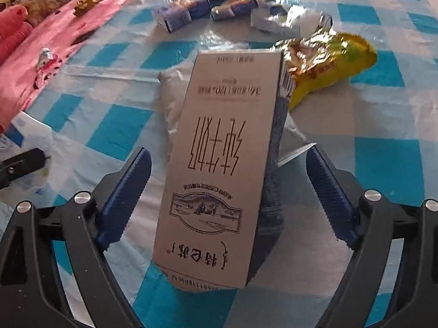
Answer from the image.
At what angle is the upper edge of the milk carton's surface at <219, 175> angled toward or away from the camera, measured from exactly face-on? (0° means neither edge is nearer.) 3 degrees away from the camera
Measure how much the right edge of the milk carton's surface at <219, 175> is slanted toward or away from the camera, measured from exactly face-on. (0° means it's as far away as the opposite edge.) 22 degrees toward the camera
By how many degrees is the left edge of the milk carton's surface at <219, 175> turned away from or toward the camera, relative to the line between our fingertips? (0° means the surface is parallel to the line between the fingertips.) 20 degrees away from the camera
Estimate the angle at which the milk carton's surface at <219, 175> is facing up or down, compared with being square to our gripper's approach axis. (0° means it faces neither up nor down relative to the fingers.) 39 degrees up
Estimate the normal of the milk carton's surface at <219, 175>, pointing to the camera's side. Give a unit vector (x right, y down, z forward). (-0.39, -0.09, -0.92)
